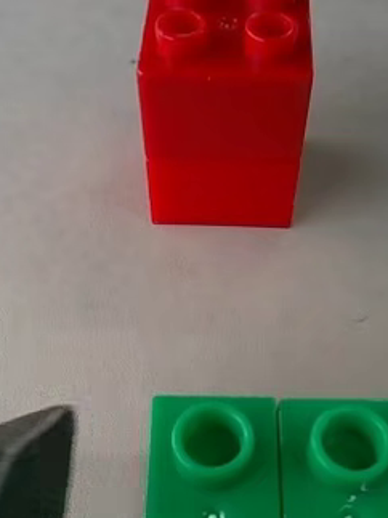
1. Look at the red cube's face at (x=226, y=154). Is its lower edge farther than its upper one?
yes
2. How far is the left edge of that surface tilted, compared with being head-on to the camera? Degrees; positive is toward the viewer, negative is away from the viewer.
-4
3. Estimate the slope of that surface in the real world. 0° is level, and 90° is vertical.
88°
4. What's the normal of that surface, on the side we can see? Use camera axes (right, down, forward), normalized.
[-0.09, 0.76, -0.65]
